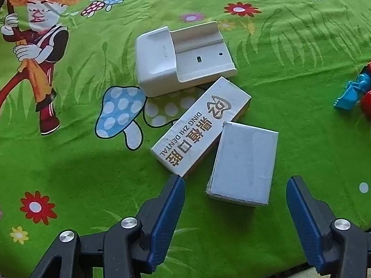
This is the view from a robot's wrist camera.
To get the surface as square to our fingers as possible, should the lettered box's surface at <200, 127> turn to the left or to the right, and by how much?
turn it to the left by 7°
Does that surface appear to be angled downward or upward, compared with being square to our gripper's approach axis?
upward
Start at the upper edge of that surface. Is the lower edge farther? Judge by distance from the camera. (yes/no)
no
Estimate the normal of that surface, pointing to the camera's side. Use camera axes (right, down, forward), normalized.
[-0.09, -0.34, -0.94]
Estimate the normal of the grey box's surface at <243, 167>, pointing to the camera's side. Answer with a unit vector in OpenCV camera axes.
[-0.11, -0.30, -0.95]
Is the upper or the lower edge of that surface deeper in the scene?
the upper edge
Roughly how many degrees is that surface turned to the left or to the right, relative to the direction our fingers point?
to the right by 6°
